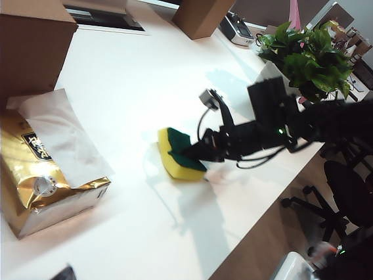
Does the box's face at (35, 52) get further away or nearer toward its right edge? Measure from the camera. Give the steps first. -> Normal (right, down, forward): x=0.60, y=0.75, z=-0.29
Result: Further away
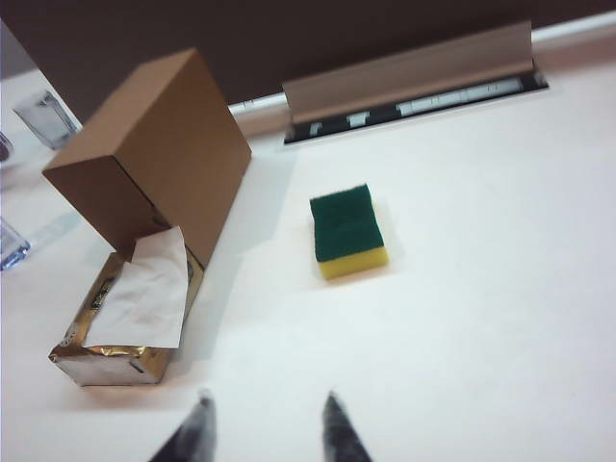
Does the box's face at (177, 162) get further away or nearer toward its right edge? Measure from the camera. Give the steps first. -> Normal (right, down, forward): x=0.93, y=-0.14, z=-0.35
Result: Further away
